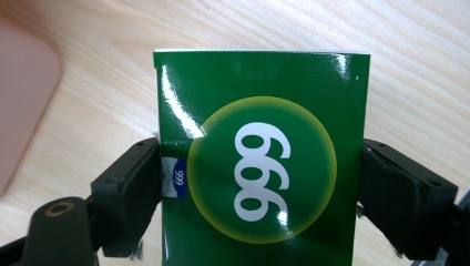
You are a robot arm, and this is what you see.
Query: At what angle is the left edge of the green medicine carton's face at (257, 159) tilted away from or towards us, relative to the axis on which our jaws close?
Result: 3 degrees away
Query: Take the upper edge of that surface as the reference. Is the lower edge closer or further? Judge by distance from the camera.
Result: Further
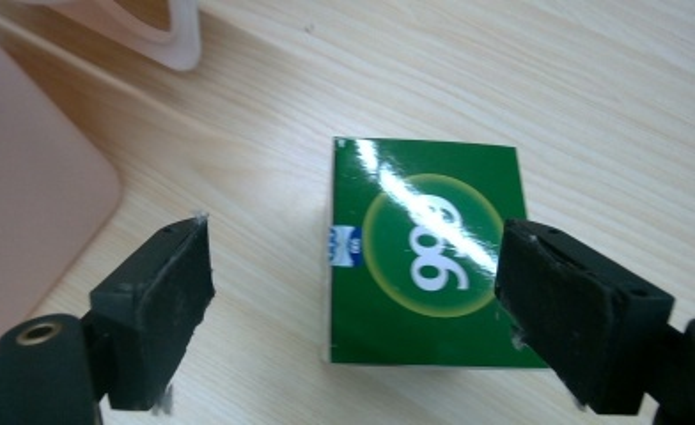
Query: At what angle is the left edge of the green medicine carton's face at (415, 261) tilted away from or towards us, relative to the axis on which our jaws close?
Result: 1 degree towards
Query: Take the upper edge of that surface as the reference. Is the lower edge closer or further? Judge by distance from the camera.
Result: Closer
